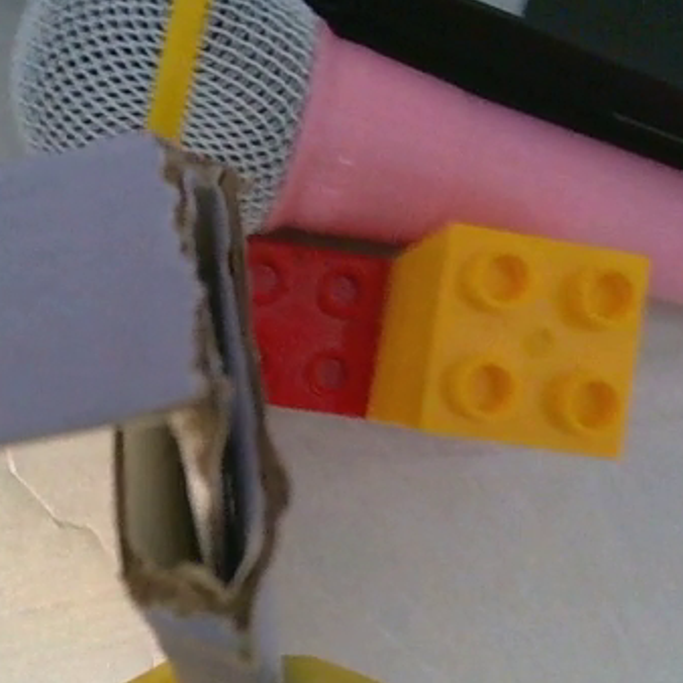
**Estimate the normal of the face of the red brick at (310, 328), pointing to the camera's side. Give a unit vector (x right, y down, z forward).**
[0.18, 0.01, -0.98]

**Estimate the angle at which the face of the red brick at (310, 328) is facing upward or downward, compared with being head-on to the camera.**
0 degrees

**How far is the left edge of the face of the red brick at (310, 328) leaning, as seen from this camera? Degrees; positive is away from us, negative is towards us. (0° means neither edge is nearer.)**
-8

